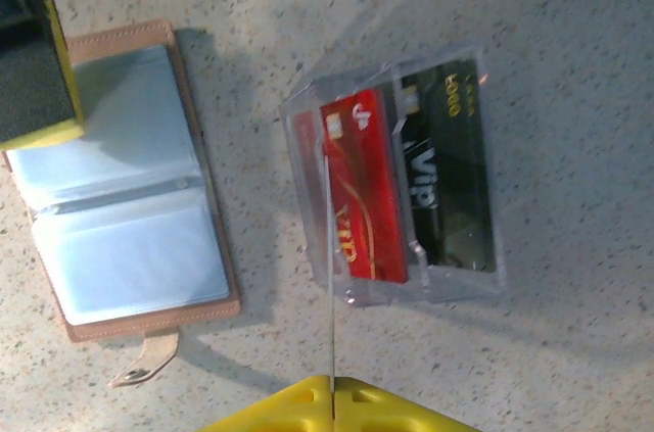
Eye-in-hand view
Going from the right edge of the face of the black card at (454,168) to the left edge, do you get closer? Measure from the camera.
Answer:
no
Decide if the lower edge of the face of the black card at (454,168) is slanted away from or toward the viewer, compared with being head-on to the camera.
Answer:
away from the viewer
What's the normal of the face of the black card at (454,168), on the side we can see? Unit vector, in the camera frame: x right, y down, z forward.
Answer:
(-0.68, 0.23, -0.70)
